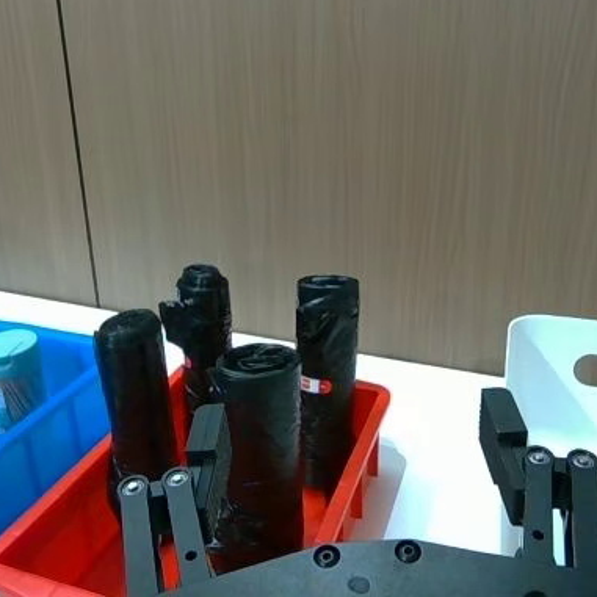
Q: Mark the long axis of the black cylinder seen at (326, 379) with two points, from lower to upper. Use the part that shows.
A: (328, 491) and (325, 276)
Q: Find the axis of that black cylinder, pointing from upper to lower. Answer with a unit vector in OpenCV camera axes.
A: x=0.03, y=0.94, z=0.33
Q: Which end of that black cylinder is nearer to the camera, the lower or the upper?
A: The upper end.
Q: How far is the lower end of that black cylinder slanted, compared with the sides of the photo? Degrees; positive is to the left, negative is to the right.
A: -1
